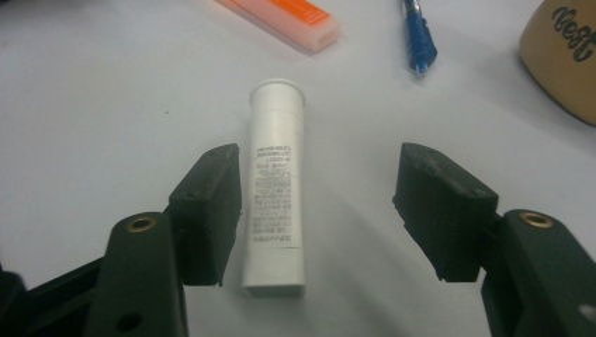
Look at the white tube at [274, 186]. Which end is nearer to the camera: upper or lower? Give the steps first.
Ends: upper [274, 81]; lower [274, 294]
Axis, lower to upper (right, down, forward): [-0.04, -0.85, 0.53]
Result: Lower
